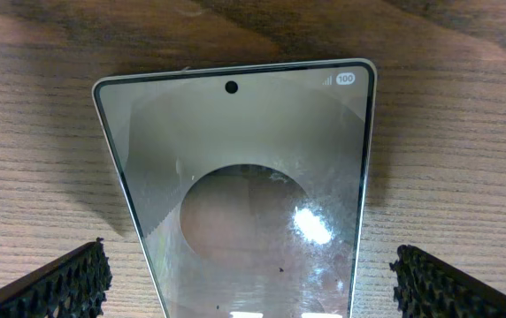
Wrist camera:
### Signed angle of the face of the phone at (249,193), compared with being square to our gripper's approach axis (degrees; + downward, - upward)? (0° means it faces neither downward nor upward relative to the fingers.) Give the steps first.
Normal (right, down, forward): [0.00, 0.41, -0.91]
Fingers: [0.02, -0.44, 0.90]
Result: -2

